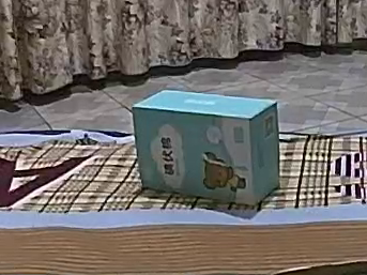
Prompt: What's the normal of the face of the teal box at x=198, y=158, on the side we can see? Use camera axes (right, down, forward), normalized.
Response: x=-0.54, y=0.29, z=-0.79

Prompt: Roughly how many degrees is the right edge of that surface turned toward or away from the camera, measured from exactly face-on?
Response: 34° toward the camera

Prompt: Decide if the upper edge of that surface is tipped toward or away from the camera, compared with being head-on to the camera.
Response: toward the camera

